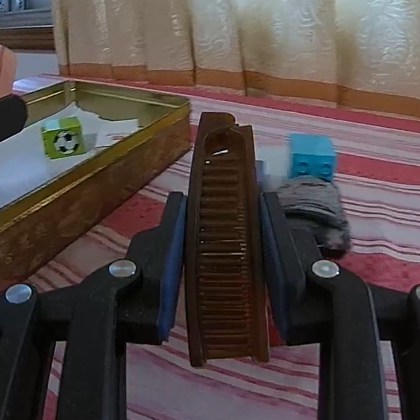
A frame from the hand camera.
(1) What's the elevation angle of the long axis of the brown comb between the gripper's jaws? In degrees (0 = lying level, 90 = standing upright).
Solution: 26°
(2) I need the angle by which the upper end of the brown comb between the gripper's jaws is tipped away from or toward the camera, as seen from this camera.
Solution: away by 28°
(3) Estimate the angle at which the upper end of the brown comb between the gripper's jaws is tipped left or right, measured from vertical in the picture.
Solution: 0°
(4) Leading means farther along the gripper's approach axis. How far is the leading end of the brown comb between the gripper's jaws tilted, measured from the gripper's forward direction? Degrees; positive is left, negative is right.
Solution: -1
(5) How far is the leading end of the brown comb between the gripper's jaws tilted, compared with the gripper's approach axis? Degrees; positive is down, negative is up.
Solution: -30
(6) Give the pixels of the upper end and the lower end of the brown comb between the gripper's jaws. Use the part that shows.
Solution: (225, 112) and (225, 367)
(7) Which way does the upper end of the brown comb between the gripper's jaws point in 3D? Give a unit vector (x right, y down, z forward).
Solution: [0.03, -0.87, 0.48]
